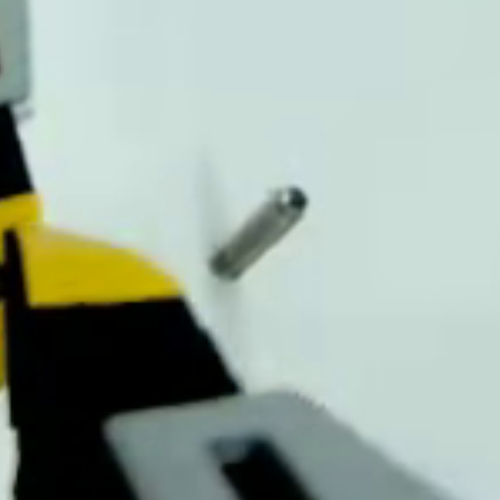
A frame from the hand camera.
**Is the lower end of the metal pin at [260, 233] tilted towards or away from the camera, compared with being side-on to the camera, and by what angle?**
Away by 50 degrees.

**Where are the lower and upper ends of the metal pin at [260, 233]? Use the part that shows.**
[217, 274] and [301, 190]

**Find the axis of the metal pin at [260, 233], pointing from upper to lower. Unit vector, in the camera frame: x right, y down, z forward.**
(-0.45, 0.44, 0.78)

